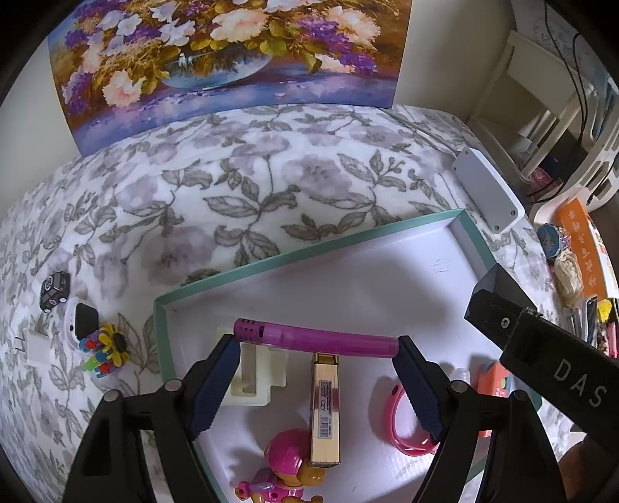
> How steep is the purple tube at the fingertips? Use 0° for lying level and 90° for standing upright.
0°
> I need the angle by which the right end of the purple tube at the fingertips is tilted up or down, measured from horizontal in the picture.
7° down
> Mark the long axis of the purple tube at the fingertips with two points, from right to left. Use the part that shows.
(398, 349) and (233, 327)
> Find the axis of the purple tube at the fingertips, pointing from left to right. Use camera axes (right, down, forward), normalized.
x=0.99, y=0.14, z=-0.01
